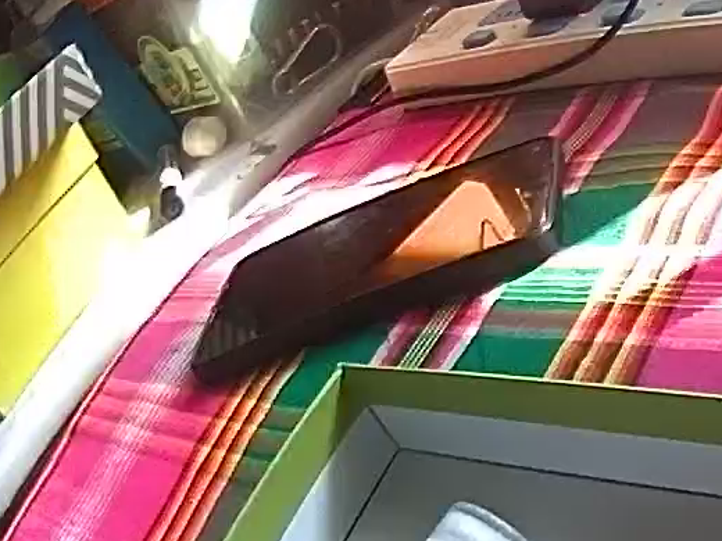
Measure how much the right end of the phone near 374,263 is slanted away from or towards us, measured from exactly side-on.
Towards by 23 degrees.

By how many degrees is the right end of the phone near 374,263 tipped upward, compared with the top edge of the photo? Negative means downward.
23

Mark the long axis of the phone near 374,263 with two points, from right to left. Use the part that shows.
572,188 and 185,350

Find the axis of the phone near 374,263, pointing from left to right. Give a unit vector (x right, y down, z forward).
(0.86, -0.33, -0.38)

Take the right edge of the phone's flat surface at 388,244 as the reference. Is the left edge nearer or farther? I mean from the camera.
Farther.

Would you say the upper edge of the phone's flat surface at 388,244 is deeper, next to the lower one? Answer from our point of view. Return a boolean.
True

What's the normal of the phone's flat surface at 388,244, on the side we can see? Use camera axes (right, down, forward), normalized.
(-0.49, -0.74, -0.45)

